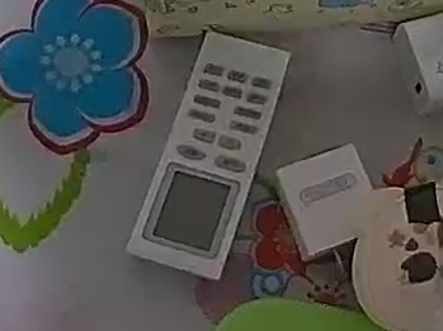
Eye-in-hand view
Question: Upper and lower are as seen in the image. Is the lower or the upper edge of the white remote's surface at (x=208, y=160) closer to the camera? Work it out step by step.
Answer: Normal (right, down, forward): x=0.02, y=-0.25, z=-0.97
Result: Lower.

